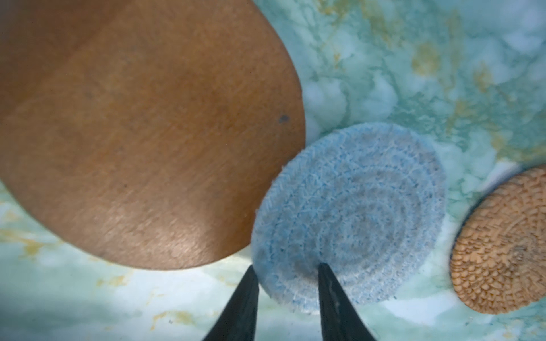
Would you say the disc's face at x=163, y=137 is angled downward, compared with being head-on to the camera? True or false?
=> true
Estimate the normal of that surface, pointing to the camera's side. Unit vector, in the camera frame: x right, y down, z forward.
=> [0.10, 0.27, -0.96]
